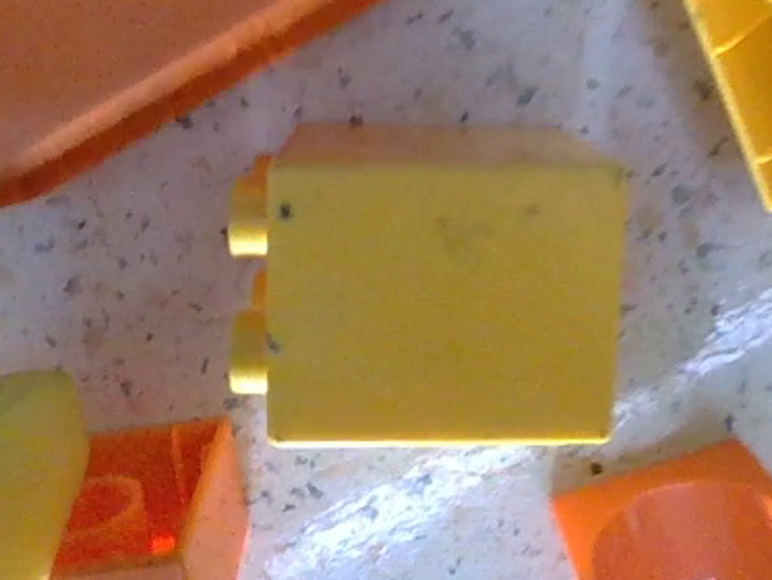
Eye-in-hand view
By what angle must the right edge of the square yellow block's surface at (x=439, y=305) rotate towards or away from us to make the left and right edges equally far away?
turn it 5° towards us

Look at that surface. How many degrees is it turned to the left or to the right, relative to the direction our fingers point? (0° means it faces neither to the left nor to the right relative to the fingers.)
6° right

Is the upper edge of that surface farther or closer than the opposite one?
closer

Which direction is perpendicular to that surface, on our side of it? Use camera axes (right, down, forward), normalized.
(0.02, 0.32, -0.95)

